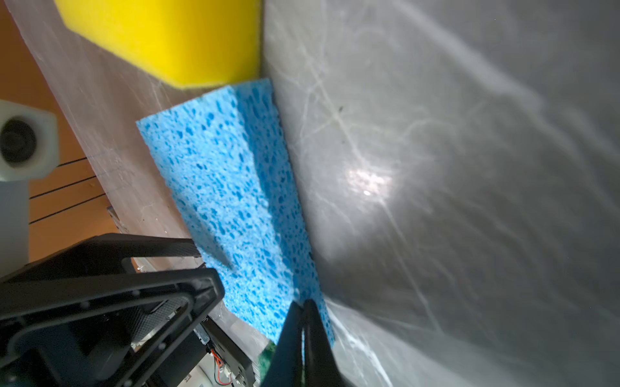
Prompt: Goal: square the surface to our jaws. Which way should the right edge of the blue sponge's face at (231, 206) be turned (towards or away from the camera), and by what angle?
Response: Turn it away from the camera by 35 deg

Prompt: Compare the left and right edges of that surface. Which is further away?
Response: Left

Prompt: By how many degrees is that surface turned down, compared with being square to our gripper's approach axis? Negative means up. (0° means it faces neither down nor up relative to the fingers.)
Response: 5

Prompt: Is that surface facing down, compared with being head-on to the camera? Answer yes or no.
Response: Yes

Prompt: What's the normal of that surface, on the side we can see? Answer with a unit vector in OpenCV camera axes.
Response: [-0.54, 0.46, -0.71]

